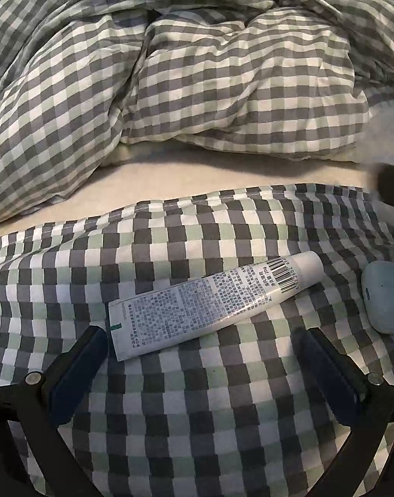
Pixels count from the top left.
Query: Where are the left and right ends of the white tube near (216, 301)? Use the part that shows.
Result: (108, 333) and (321, 261)
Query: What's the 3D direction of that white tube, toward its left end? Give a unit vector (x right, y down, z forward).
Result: x=-0.95, y=0.28, z=-0.15
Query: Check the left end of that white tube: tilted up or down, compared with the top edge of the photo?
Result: down
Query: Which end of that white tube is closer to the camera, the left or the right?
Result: the left end
